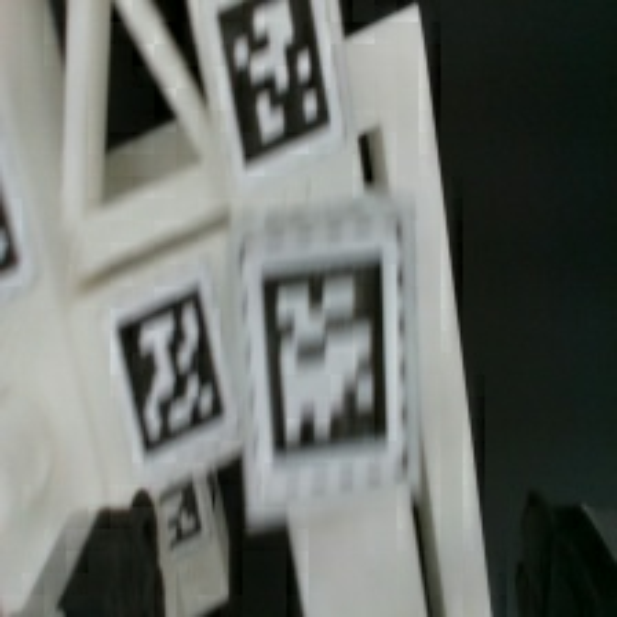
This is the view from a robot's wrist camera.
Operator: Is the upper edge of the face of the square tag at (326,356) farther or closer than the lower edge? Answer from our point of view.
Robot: closer
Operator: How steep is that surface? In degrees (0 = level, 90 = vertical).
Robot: 2°
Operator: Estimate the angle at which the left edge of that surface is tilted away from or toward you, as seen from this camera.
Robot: 5° toward
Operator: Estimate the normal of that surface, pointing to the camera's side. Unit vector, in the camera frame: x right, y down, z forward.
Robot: (0.05, 0.18, -0.98)
